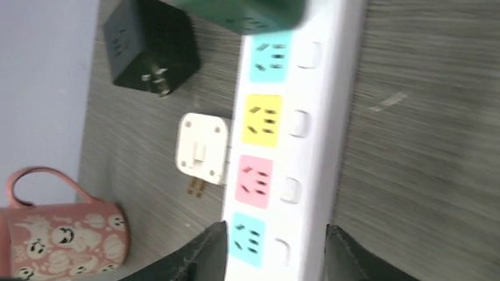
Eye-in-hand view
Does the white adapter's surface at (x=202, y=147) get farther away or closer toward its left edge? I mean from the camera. Farther away.
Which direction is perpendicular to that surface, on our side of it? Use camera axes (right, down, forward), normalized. x=-0.69, y=-0.06, z=-0.72
